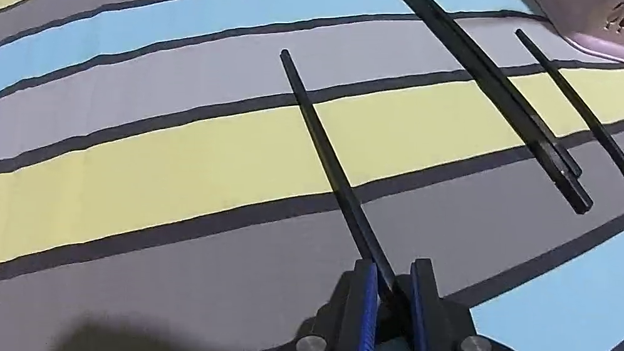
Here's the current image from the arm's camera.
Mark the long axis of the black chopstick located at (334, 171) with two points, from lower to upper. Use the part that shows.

(391, 290) and (282, 50)

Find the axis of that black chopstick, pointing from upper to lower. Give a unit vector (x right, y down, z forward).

(0.34, 0.81, -0.48)

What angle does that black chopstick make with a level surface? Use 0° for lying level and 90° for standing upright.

0 deg.

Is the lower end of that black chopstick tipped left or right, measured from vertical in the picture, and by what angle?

24 deg right.

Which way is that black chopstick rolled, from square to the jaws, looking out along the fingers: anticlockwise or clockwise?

Anticlockwise.

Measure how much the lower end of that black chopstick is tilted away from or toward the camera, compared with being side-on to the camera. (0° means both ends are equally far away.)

31 deg toward the camera.

